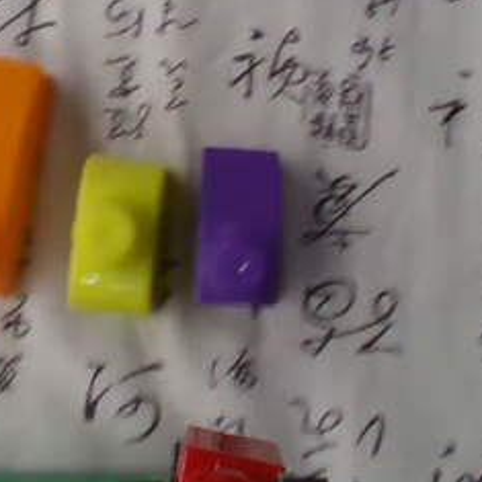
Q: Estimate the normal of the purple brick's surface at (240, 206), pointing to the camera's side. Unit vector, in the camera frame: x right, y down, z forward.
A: [0.00, -0.55, -0.84]
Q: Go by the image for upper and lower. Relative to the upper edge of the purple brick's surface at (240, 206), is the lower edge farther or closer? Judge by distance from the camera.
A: closer
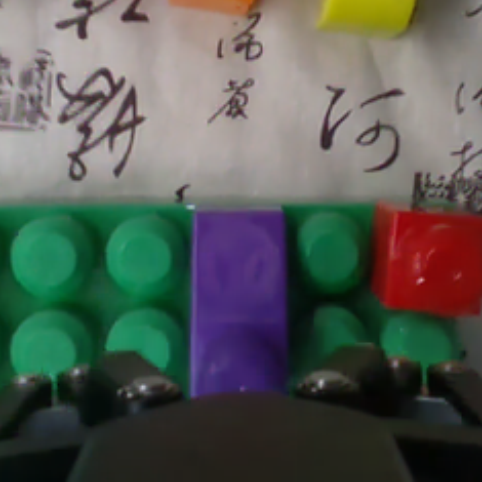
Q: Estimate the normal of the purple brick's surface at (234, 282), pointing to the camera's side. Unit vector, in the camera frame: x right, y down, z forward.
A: [0.01, -0.24, -0.97]
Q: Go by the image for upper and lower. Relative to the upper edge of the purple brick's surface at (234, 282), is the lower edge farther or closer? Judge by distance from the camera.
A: closer
